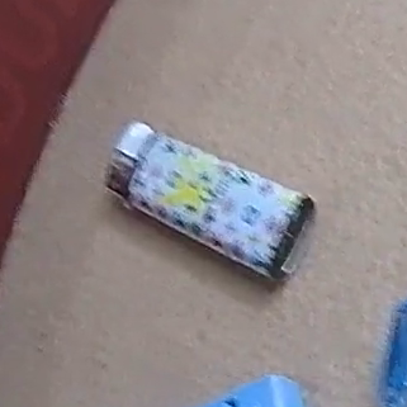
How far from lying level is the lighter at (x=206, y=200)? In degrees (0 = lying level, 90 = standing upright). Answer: 0°
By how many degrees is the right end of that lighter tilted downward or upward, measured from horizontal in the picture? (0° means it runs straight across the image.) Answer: down by 27°
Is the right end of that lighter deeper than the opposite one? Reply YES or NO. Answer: NO
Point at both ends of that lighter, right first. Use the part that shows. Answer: (x=303, y=247) and (x=112, y=150)
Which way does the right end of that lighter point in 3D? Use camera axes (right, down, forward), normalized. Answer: (0.62, 0.28, -0.73)
